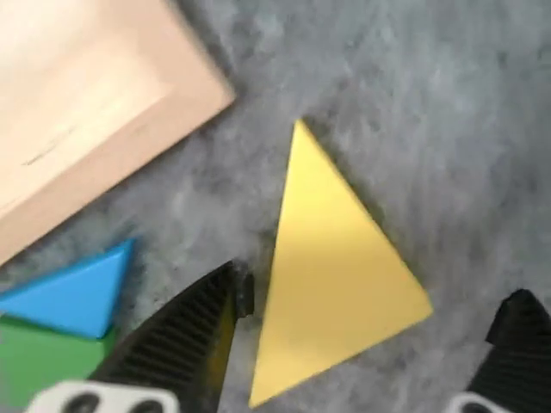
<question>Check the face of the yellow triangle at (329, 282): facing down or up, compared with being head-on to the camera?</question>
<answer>down</answer>
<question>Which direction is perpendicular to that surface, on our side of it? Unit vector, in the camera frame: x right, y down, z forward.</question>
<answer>[-0.02, 0.43, -0.90]</answer>
